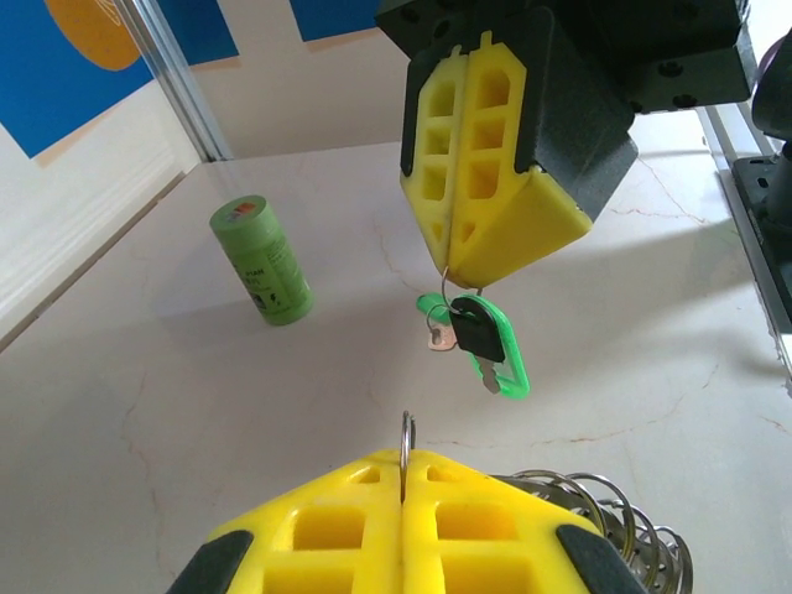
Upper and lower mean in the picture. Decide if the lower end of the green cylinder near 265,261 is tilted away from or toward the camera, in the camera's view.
away from the camera
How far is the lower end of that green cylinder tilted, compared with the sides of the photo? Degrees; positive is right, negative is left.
28
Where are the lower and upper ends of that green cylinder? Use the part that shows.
296,320 and 233,200
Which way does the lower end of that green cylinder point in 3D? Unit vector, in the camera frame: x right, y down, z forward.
[0.25, 0.74, 0.63]
